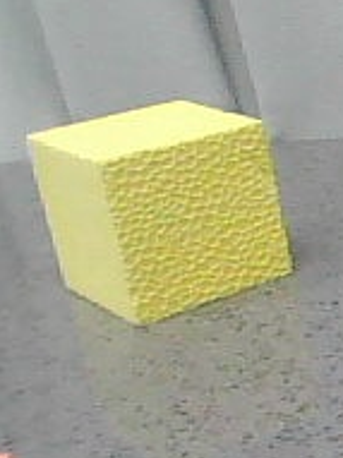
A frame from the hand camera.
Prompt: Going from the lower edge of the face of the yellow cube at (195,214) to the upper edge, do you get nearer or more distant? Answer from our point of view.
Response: nearer

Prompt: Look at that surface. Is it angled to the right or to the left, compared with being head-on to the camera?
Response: right

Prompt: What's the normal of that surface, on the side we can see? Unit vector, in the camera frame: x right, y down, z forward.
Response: x=0.42, y=0.20, z=-0.89

